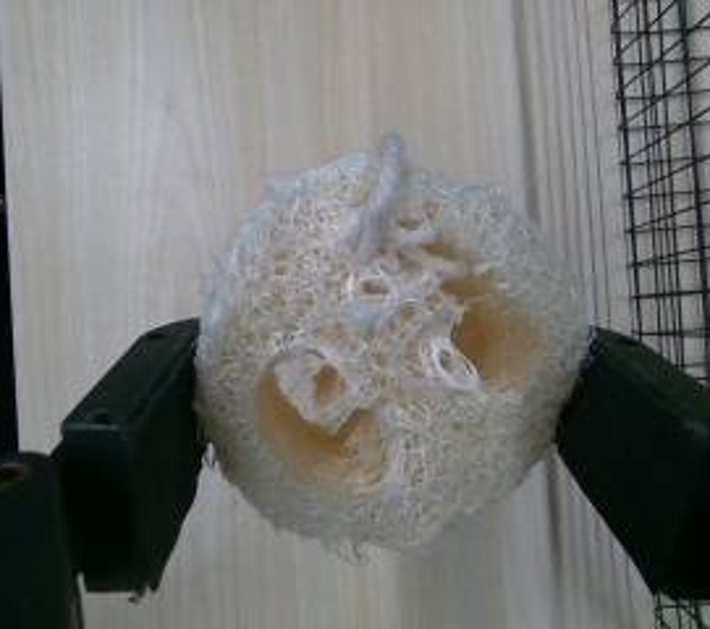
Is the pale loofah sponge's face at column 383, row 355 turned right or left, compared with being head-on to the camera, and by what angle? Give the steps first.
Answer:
Normal (right, down, forward): x=0.16, y=0.12, z=-0.98
Result: 12° right
